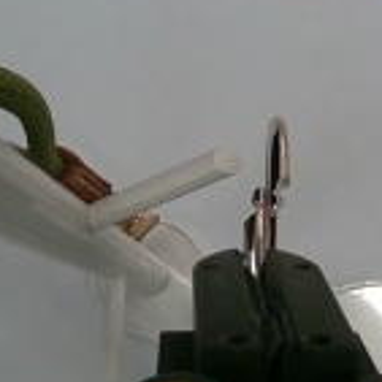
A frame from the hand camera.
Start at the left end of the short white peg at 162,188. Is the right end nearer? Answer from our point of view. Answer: Yep
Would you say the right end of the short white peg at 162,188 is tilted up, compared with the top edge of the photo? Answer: Yep
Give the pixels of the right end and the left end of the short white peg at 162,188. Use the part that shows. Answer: 238,156 and 85,221
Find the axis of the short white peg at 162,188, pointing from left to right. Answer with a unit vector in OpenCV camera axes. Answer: [0.74, -0.30, -0.60]
